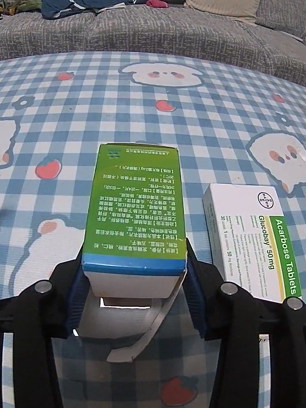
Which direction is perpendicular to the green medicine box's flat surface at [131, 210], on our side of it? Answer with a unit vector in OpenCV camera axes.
[0.14, -0.50, -0.85]
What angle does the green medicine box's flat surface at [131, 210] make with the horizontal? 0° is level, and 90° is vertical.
1 degree
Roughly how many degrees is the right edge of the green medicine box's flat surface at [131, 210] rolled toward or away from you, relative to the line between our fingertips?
away by 5 degrees
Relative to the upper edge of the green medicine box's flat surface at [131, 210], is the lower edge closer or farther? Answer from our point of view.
closer
